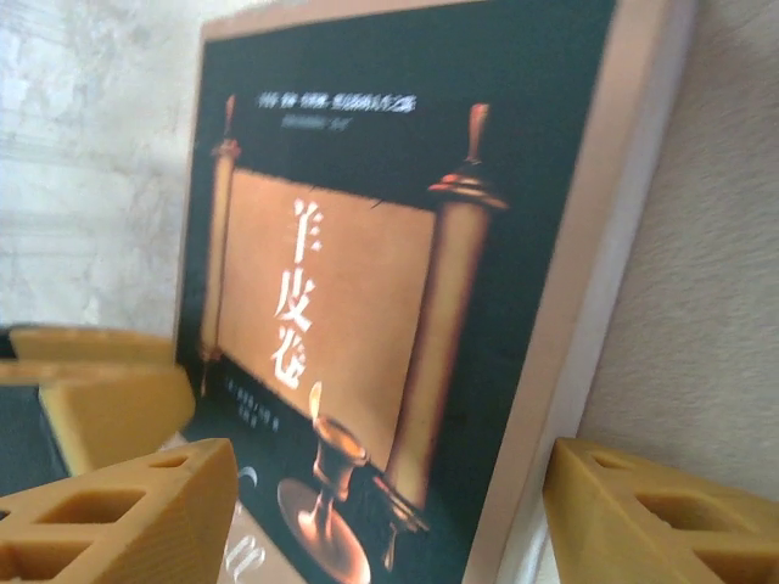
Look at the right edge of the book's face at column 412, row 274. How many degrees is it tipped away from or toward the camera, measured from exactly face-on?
toward the camera by 40 degrees
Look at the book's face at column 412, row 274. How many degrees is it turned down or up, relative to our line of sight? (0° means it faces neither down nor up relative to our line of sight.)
down by 1 degree
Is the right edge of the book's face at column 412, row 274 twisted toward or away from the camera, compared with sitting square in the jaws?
toward the camera
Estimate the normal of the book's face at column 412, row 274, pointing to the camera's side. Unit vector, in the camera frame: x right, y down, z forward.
(-0.68, 0.04, -0.73)
